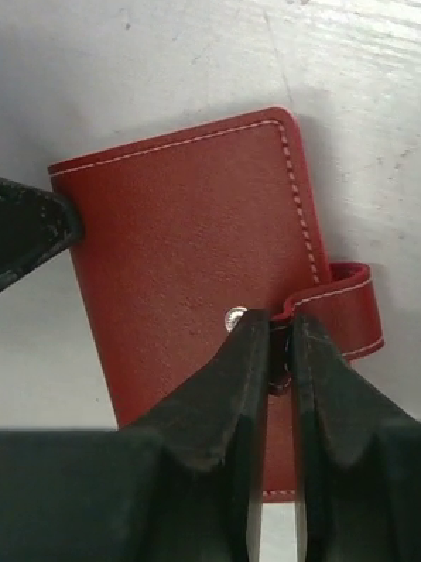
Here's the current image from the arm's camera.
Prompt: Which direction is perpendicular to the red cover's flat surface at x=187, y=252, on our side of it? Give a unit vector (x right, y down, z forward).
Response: (-0.39, 0.33, -0.86)

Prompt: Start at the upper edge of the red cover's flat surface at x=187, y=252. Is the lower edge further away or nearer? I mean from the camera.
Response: Further away

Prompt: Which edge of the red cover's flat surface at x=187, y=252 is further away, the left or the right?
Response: Left

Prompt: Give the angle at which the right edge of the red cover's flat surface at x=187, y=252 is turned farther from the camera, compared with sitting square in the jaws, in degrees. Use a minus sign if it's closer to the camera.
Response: -16

